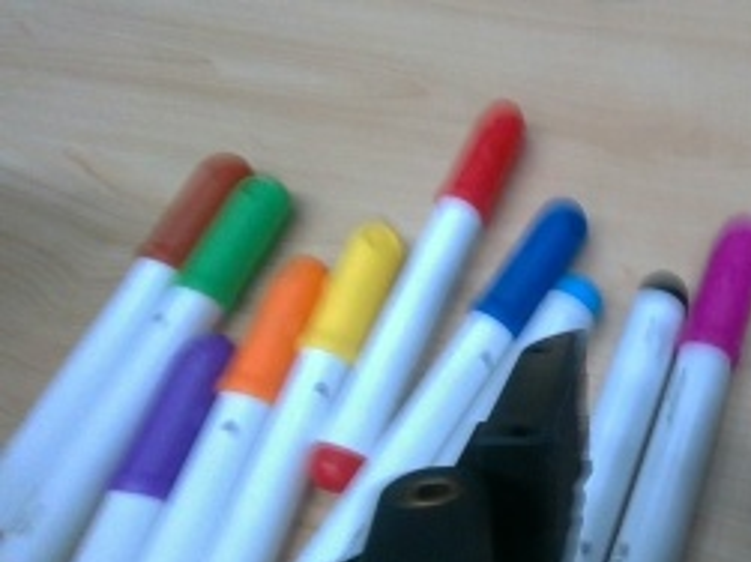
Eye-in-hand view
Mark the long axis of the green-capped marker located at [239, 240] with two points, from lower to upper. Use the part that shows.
[199, 300] and [278, 181]
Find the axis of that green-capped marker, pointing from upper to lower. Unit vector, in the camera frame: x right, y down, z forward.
x=-0.40, y=0.80, z=-0.44
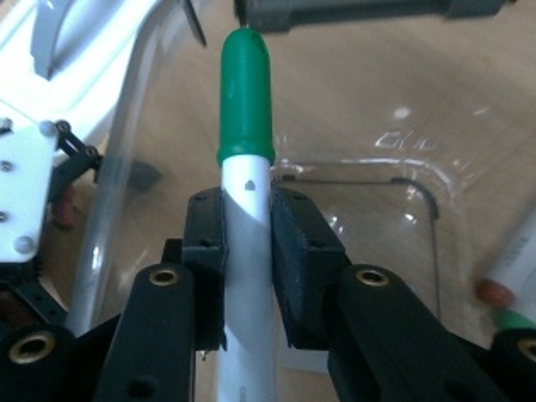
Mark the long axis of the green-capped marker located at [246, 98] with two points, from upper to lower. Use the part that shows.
[245, 28] and [247, 163]
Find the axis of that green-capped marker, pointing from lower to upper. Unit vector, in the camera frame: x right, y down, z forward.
x=-0.02, y=-0.96, z=0.28
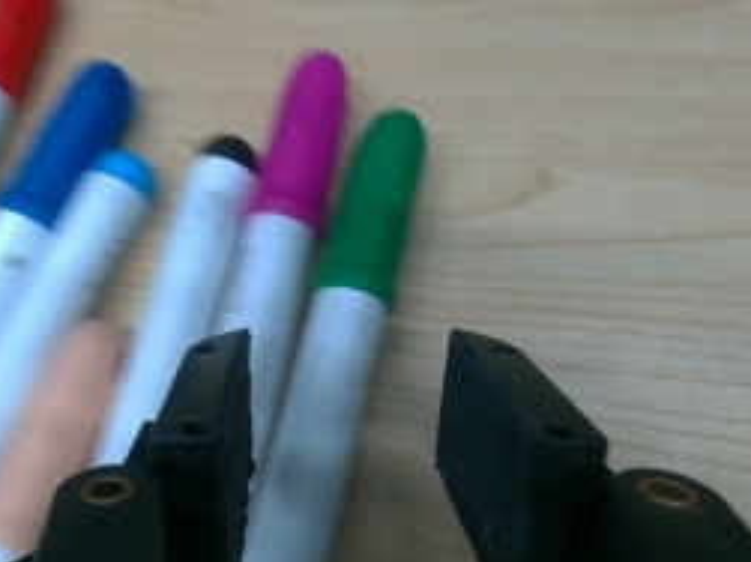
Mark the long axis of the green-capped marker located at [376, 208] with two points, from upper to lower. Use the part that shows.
[403, 110] and [351, 299]
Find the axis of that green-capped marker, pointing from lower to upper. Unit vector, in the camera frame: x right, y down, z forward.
x=0.22, y=-0.84, z=0.49
